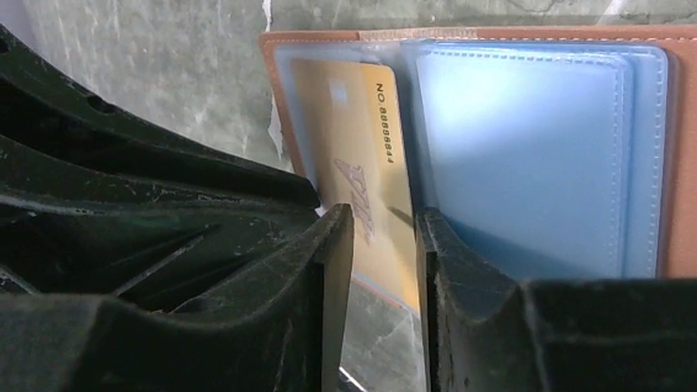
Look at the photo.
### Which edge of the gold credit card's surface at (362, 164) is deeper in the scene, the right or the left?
Left.

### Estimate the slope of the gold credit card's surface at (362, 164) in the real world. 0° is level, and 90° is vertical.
4°.

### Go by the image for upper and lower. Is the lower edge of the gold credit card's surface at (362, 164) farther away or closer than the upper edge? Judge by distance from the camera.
Farther away.

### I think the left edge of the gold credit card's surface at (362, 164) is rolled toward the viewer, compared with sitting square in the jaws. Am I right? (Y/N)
N

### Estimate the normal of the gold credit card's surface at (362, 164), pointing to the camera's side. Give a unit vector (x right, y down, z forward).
(-0.79, 0.39, -0.47)

